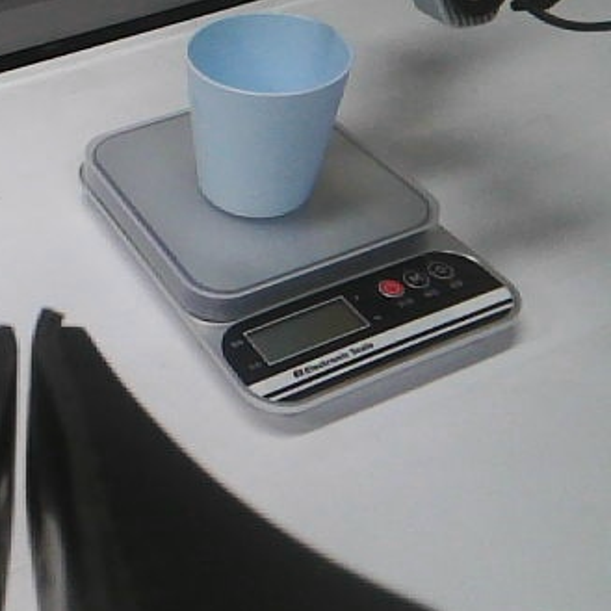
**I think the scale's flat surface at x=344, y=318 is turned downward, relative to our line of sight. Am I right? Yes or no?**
No.

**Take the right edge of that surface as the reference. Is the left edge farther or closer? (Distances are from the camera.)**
Closer.

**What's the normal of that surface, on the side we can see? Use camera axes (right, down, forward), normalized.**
[0.20, -0.62, -0.76]

